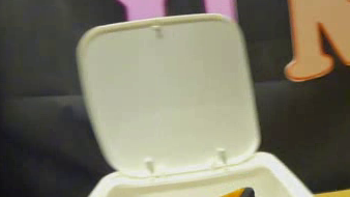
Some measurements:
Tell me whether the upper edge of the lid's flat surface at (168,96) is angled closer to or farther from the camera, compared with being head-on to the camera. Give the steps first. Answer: Normal (right, down, forward): [-0.05, 0.28, -0.96]
Result: closer to the camera
